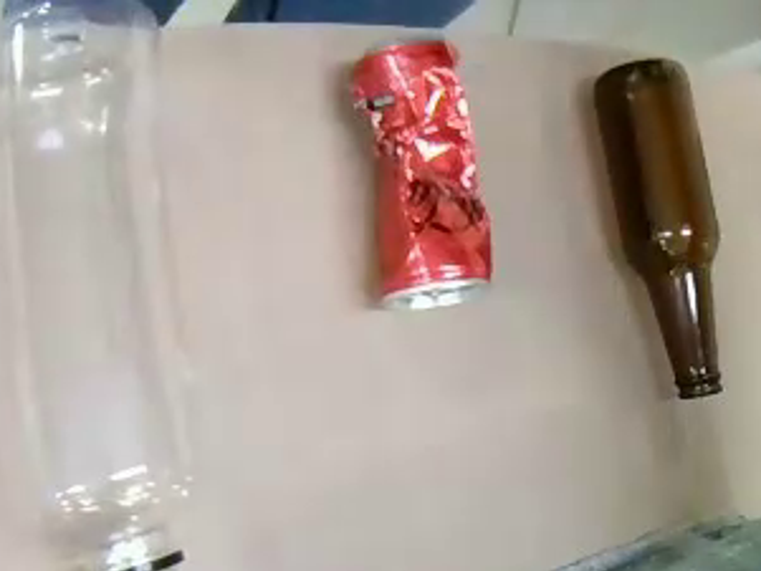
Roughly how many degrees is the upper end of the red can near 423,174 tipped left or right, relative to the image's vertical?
6 degrees left
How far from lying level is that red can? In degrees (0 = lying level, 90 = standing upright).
2 degrees
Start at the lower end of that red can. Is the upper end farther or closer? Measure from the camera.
farther
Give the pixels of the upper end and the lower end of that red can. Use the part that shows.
410,43 and 439,305
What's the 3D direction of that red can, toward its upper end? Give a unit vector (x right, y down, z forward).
x=-0.14, y=-0.98, z=0.16
